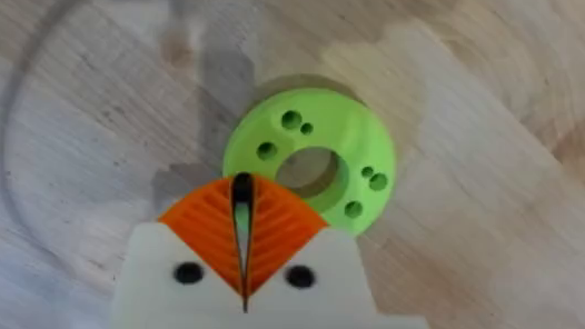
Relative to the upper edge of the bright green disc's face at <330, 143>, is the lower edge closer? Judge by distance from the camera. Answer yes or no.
no
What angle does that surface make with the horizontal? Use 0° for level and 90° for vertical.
1 degree
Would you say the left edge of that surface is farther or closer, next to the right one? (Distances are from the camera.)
closer
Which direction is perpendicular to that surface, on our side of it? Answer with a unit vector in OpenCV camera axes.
[0.22, 0.34, -0.91]
